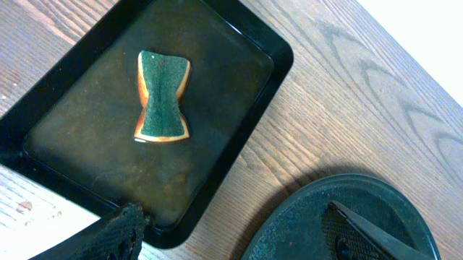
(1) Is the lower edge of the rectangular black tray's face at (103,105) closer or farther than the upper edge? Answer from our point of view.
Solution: closer
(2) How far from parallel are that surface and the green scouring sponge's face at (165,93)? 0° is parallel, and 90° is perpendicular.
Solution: 1 deg
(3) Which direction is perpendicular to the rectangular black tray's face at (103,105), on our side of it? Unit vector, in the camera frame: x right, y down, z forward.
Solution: [0.33, -0.13, -0.94]
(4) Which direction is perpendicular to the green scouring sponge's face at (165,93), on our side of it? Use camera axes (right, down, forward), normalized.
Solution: [0.32, -0.11, -0.94]
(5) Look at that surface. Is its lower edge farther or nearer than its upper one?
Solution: nearer
